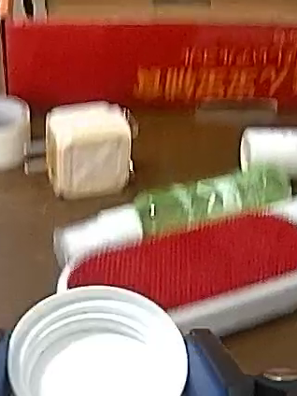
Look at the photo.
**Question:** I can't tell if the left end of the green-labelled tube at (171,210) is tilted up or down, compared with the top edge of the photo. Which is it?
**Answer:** Down

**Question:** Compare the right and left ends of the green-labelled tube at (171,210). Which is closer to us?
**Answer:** The left end

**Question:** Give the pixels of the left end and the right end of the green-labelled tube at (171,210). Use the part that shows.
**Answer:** (53,244) and (288,175)

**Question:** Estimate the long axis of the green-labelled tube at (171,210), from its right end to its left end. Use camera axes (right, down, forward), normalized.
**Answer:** x=-0.90, y=0.26, z=-0.34

